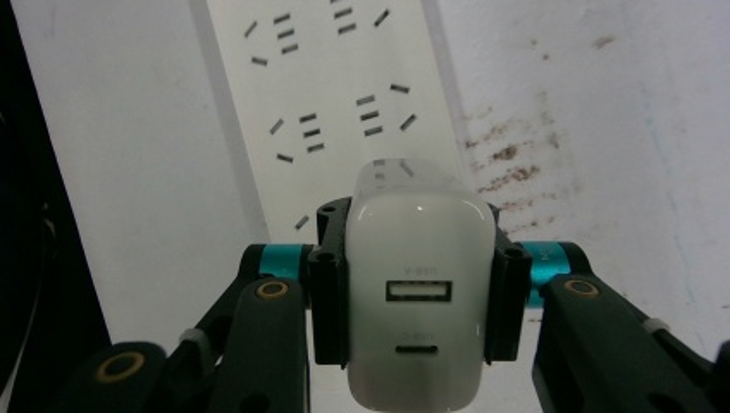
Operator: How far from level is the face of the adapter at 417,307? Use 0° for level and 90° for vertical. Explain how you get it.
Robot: Normal (right, down, forward): (-0.02, 0.23, -0.97)
Up: (-0.19, 0.09, -0.98)
Result: 13°
